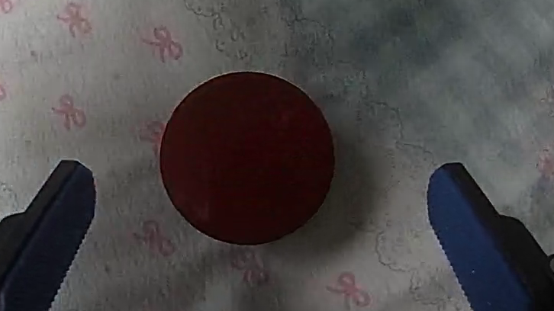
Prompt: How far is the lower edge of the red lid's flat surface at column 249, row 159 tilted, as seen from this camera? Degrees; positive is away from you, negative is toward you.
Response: 3

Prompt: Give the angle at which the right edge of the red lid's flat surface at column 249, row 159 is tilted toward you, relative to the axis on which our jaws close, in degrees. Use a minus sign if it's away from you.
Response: 1

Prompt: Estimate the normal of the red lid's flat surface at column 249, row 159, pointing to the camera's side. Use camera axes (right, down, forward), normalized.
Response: [0.02, 0.04, -1.00]

